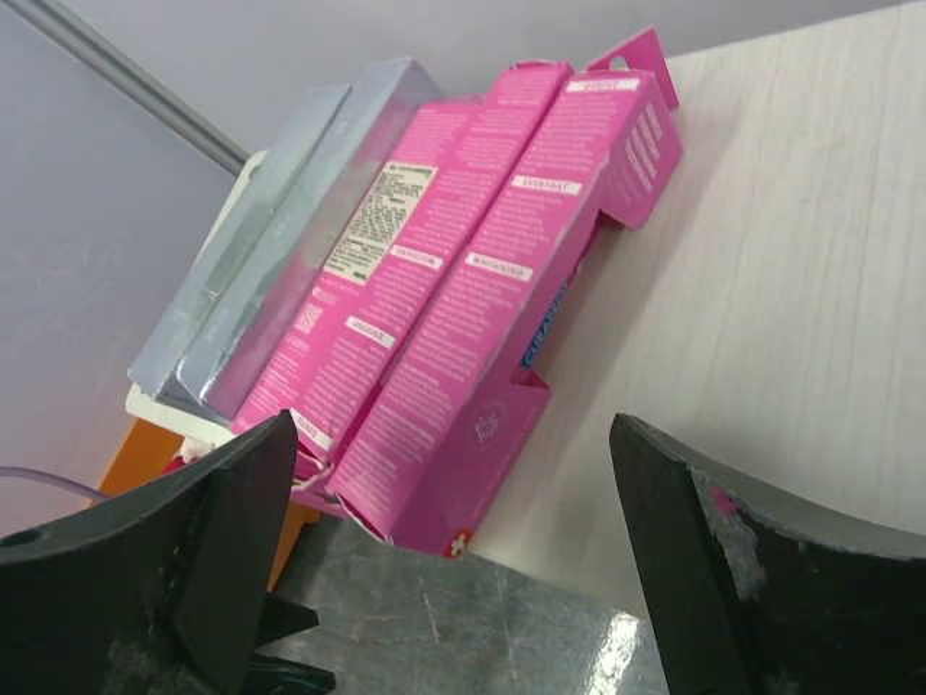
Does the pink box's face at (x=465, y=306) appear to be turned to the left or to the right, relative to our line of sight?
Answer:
left
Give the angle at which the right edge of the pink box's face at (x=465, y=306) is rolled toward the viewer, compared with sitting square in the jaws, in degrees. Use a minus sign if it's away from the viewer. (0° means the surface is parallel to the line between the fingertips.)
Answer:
30
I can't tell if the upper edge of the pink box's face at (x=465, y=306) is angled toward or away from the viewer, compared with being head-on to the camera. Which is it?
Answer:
away
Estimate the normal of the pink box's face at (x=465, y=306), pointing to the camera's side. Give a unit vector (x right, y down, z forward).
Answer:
(-0.49, -0.40, -0.77)
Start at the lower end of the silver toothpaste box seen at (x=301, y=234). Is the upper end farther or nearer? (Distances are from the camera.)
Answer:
farther
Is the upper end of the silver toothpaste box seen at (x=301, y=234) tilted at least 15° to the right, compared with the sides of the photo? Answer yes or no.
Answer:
yes
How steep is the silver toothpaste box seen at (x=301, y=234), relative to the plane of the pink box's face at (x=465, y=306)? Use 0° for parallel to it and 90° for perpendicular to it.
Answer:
0°
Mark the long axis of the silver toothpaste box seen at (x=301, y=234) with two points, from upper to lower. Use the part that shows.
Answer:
(x=408, y=56) and (x=198, y=410)
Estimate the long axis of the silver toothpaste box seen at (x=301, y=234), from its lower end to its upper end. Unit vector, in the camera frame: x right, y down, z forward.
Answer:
(0.46, -0.87, 0.15)
